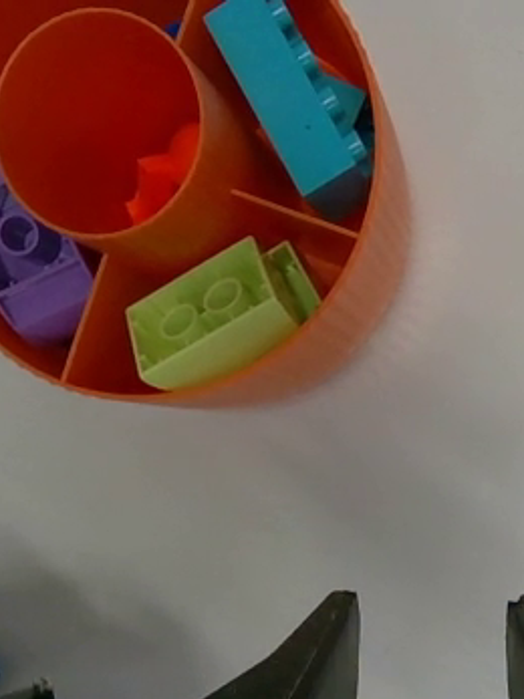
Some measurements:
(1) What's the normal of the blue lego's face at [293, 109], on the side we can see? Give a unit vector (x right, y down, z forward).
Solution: x=-0.25, y=-0.19, z=-0.95
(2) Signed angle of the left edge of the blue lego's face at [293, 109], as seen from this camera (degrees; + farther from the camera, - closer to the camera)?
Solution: 13
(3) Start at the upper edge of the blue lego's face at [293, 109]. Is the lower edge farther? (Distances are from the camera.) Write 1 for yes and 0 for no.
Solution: 0
